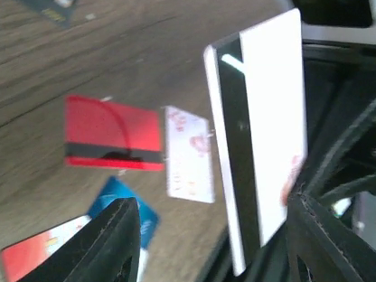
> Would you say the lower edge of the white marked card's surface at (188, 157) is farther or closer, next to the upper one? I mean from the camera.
Closer.
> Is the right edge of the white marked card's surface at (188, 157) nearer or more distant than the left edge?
More distant.
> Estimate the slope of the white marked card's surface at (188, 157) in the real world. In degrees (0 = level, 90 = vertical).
0°.
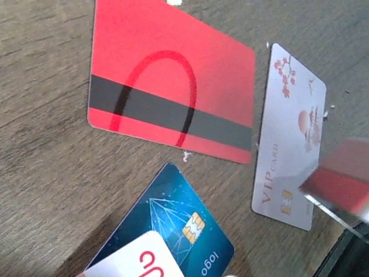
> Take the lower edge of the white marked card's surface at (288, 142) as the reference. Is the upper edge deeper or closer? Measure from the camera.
Deeper.
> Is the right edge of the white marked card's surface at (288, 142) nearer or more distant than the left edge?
More distant.
